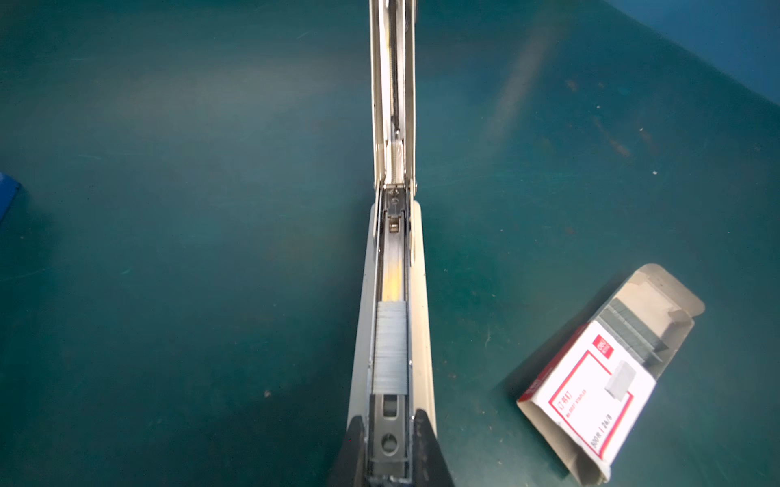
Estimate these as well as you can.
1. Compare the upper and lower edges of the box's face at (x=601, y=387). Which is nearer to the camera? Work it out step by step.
Normal (right, down, forward): (0.21, -0.63, -0.75)
Result: lower
